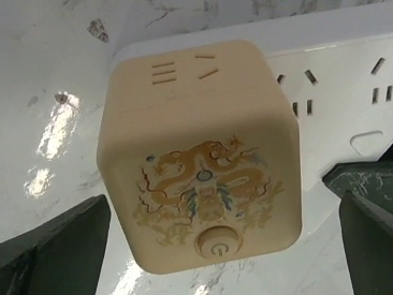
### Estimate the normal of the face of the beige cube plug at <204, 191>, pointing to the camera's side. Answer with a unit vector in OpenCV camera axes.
x=0.09, y=0.50, z=-0.86

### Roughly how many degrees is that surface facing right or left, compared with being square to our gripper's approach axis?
9° right

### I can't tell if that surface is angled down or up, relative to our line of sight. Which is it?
down

